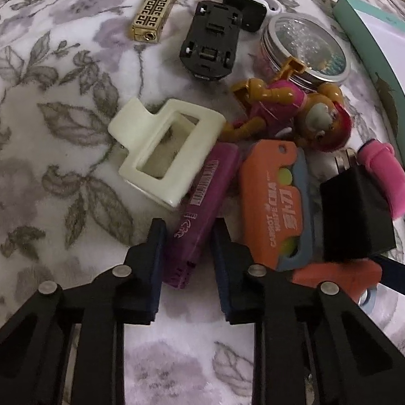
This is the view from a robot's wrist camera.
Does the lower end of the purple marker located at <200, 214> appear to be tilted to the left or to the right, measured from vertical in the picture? to the left
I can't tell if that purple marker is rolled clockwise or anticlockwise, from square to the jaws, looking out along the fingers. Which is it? clockwise
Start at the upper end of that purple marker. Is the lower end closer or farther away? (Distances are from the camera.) closer
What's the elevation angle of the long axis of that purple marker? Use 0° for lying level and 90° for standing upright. 0°
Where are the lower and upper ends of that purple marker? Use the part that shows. <170, 285> and <227, 141>
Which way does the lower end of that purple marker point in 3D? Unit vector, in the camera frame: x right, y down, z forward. (-0.36, 0.92, -0.19)
